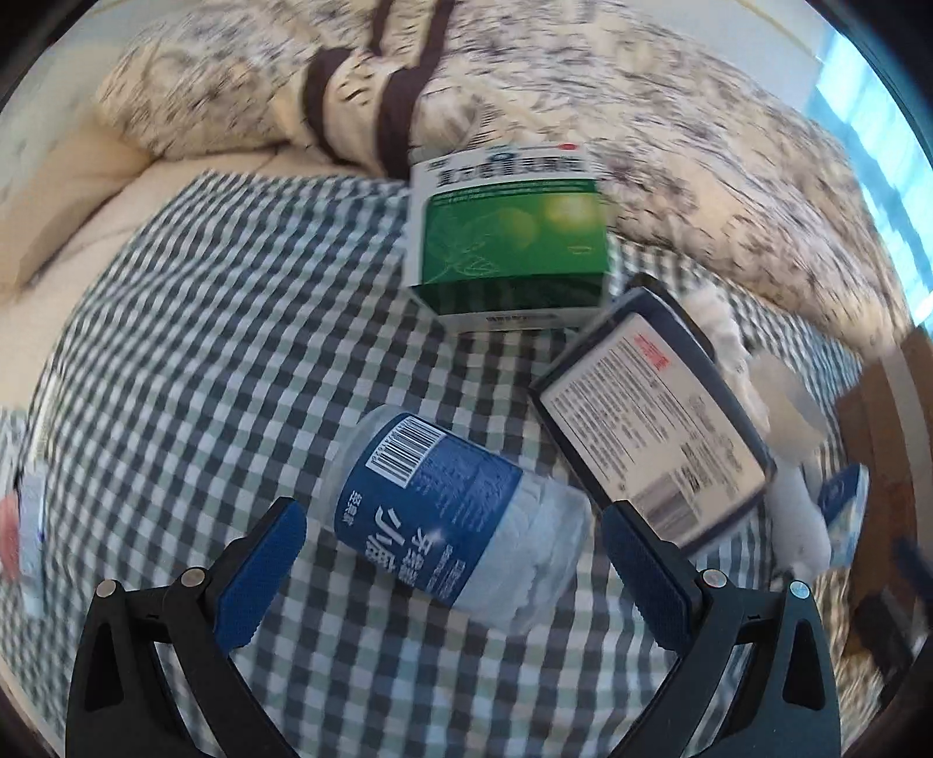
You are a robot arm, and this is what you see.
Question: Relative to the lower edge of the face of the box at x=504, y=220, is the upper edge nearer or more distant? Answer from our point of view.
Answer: more distant

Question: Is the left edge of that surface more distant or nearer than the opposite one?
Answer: more distant

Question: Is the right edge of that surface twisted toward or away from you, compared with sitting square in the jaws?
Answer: toward me

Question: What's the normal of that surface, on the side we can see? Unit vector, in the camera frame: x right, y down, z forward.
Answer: (-0.30, -0.13, -0.94)

